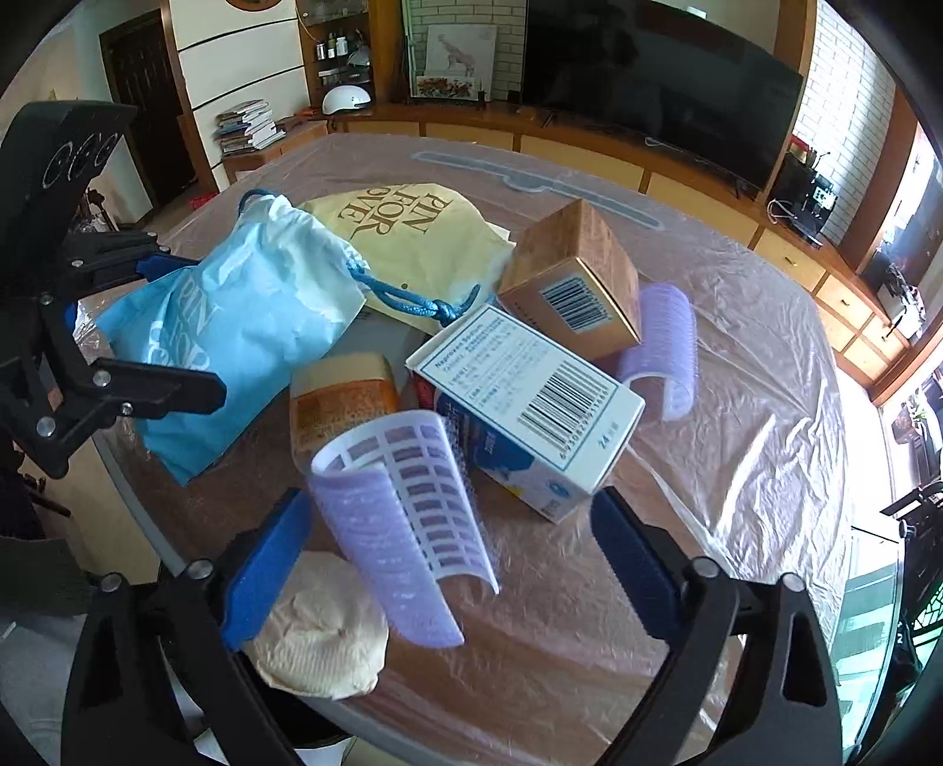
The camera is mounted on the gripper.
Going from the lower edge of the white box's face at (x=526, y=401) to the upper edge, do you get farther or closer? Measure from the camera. Farther
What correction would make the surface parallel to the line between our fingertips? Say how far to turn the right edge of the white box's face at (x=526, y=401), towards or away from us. 0°
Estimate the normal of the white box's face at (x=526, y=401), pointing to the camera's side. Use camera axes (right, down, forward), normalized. x=0.05, y=-0.55, z=-0.84
